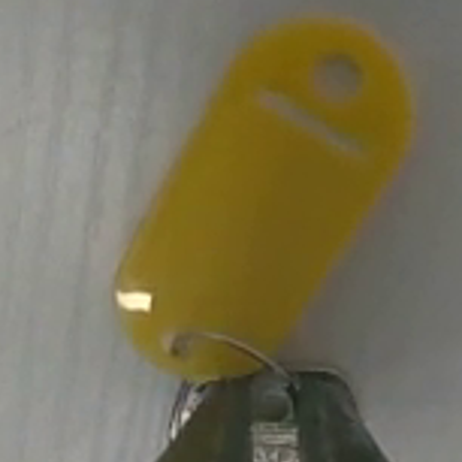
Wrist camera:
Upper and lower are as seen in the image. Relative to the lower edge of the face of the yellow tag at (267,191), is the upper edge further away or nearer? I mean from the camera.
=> nearer
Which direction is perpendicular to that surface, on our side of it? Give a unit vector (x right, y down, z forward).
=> [-0.12, 0.40, -0.91]
